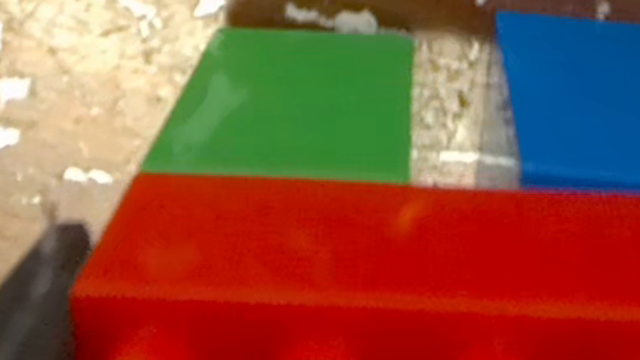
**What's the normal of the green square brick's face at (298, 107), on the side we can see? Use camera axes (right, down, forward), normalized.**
x=0.03, y=-0.85, z=-0.53

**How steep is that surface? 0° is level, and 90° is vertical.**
87°

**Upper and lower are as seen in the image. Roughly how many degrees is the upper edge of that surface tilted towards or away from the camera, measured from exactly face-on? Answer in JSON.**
{"direction": "away", "degrees": 62}

